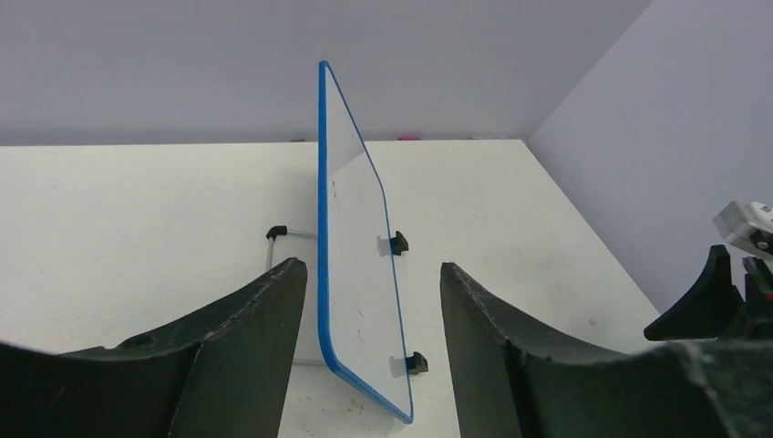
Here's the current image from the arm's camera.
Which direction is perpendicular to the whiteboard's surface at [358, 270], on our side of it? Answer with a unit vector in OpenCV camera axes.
(0.96, -0.23, -0.14)
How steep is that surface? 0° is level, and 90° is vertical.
51°
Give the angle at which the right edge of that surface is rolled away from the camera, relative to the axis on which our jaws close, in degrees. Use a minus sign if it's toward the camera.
74
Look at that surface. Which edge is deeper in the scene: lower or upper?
Upper
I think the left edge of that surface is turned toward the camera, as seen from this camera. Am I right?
Yes
